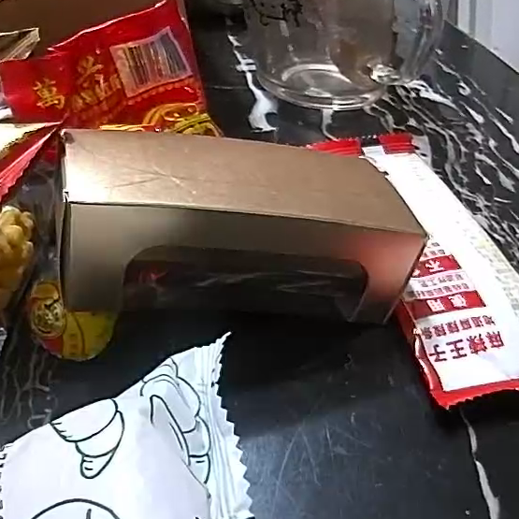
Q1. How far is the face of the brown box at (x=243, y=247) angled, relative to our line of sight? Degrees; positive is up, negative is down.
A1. -38

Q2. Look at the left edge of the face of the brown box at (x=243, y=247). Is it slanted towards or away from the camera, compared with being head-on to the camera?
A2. Towards.

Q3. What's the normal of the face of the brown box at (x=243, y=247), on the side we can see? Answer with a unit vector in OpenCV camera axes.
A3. [0.24, 0.62, -0.74]

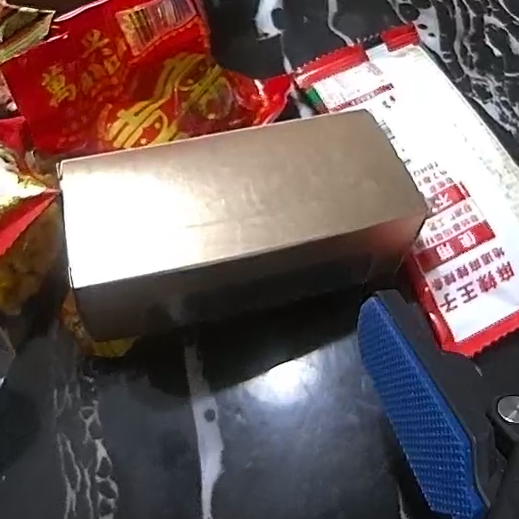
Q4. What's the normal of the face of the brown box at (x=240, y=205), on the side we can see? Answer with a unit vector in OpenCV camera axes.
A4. [0.11, -0.48, -0.87]

